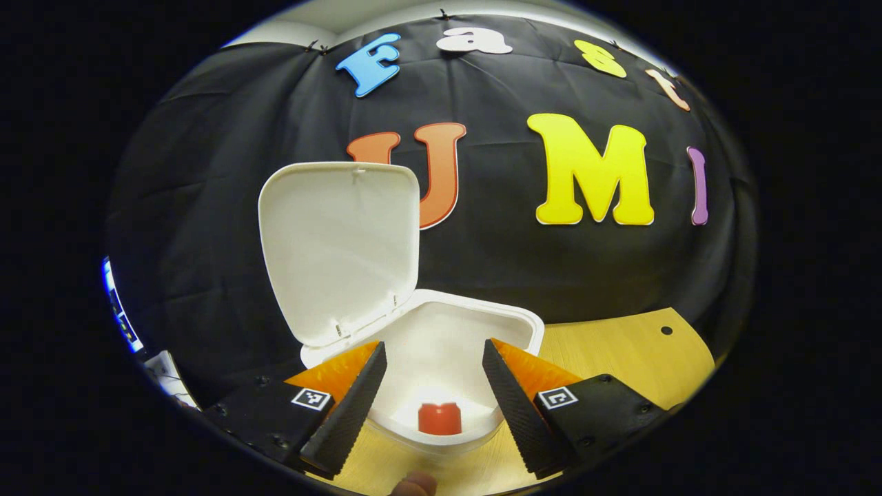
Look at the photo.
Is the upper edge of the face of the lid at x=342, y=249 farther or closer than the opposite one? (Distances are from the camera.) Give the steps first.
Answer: Normal (right, down, forward): [0.86, 0.20, -0.47]
Result: closer
